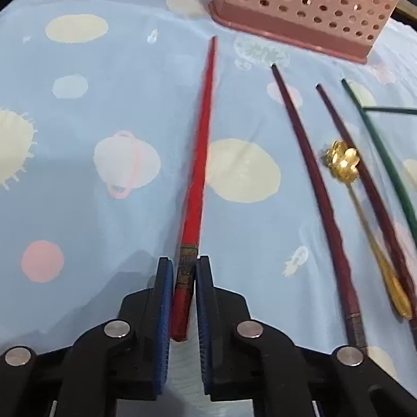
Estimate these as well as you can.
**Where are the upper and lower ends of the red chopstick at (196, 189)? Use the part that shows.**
(213, 36) and (177, 341)

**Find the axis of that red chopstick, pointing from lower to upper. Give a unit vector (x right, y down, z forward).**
[0.07, -0.83, 0.55]

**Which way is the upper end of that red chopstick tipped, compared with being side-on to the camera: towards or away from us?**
Away from us.

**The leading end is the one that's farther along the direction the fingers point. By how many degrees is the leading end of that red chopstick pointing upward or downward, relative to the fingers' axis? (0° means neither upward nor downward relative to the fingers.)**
37 degrees upward.

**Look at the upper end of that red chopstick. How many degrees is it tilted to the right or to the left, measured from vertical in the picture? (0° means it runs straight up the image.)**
7 degrees to the right.

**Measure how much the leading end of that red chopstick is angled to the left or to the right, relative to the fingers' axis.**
9 degrees to the right.

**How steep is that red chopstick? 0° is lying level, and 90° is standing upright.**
1 degree.

